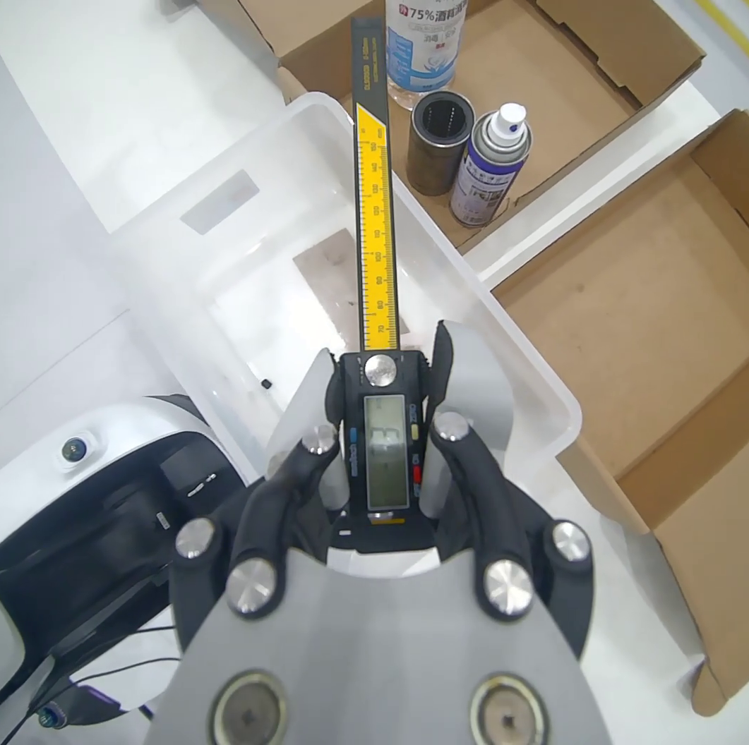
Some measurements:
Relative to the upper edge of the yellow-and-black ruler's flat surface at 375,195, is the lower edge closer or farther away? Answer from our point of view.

Closer.

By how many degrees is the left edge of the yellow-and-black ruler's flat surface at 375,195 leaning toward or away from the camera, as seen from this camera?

0 degrees.

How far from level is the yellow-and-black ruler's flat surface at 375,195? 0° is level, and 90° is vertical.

3 degrees.

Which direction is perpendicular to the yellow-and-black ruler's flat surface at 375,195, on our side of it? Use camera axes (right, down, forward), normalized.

[0.00, -0.09, -1.00]

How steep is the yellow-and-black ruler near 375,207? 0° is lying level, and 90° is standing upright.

3 degrees.

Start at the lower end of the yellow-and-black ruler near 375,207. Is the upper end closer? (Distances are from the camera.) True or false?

False.

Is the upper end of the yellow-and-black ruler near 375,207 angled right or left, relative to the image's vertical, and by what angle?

2 degrees left.

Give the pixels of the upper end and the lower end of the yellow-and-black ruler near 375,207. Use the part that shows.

369,17 and 379,350

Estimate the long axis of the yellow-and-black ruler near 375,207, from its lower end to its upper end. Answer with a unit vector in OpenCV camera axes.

[-0.03, -1.00, 0.08]

